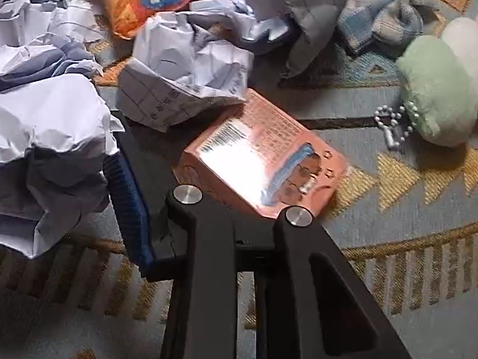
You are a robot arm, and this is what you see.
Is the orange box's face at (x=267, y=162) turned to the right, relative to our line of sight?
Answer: Yep
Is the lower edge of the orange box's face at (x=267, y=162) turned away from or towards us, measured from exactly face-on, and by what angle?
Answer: Towards us by 27°
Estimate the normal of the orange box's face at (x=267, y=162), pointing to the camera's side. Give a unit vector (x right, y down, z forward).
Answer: x=0.11, y=-0.40, z=-0.91
